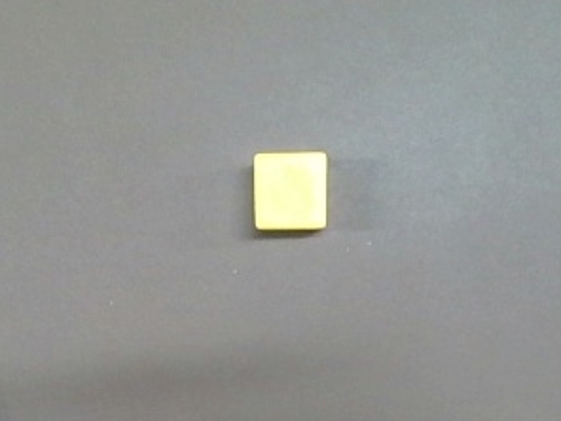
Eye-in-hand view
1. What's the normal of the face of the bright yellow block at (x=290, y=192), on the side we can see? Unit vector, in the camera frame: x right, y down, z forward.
(-0.02, -0.04, -1.00)
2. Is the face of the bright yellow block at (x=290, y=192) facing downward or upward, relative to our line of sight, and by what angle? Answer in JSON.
{"direction": "up", "degrees": 4}
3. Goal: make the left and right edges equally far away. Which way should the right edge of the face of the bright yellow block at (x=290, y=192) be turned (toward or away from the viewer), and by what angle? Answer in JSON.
{"turn": "none", "degrees": 0}
